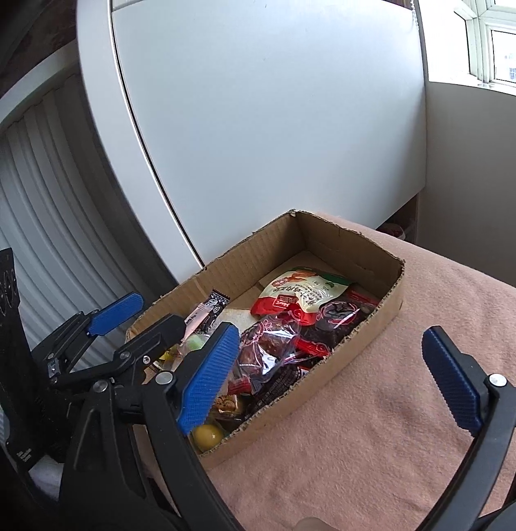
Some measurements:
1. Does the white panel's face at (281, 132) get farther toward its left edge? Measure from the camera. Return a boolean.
False
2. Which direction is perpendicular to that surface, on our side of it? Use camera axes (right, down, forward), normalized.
x=0.52, y=0.40, z=-0.76
